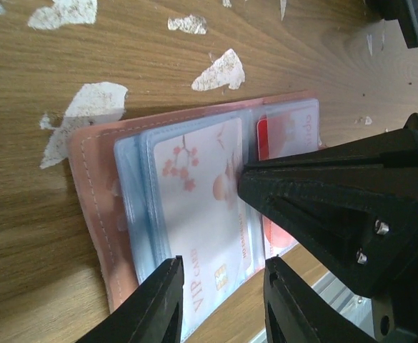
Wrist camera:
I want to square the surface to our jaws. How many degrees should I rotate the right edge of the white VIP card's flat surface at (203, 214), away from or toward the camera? turn it 49° toward the camera
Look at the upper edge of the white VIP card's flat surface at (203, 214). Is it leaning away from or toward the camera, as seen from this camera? toward
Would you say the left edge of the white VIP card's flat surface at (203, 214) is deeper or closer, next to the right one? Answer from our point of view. closer
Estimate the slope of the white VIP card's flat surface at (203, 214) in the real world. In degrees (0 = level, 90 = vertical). 5°
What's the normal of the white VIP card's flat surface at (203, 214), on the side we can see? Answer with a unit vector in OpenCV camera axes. [0.72, 0.13, -0.68]
